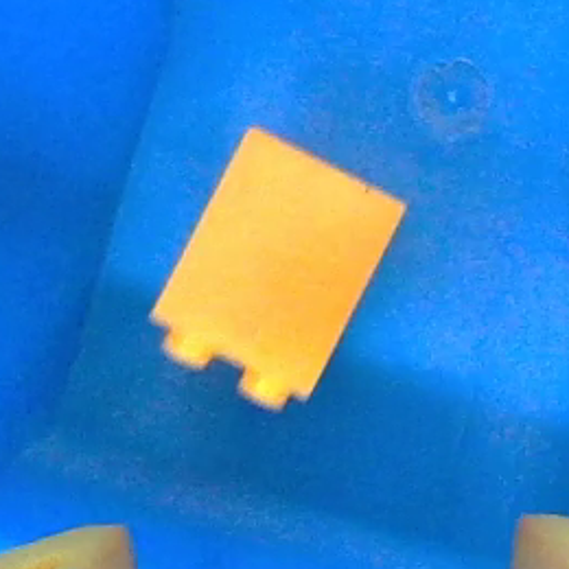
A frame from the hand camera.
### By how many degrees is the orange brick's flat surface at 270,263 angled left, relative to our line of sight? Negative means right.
4

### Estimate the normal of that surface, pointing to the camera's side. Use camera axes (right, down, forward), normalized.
(-0.06, 0.00, -1.00)

